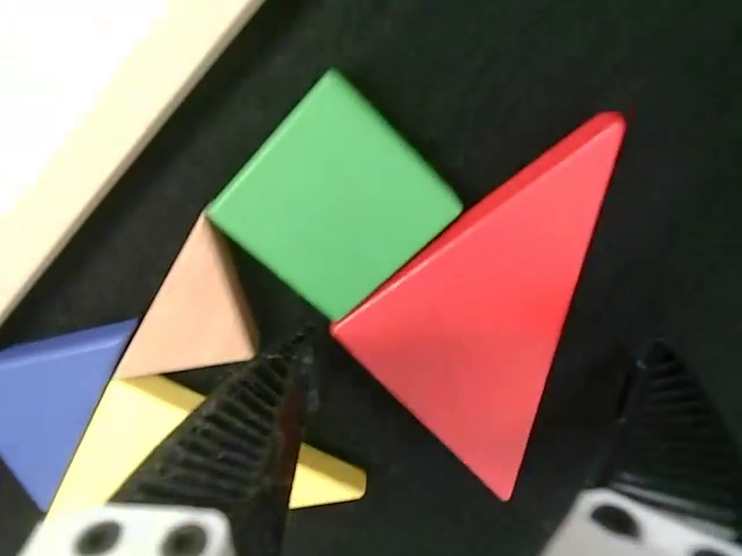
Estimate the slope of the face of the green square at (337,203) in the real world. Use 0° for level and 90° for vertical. 1 deg
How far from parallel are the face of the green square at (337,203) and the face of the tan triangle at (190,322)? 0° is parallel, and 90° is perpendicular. 3 deg
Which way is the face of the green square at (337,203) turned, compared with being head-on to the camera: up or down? down
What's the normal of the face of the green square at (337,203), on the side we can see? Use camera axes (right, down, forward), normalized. x=0.01, y=0.47, z=-0.88
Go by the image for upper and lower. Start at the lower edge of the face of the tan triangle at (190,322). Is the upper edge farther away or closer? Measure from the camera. closer
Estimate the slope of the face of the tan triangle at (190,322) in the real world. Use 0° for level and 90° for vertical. 1 deg
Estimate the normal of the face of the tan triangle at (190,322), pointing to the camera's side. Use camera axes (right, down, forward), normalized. x=0.00, y=0.44, z=-0.90
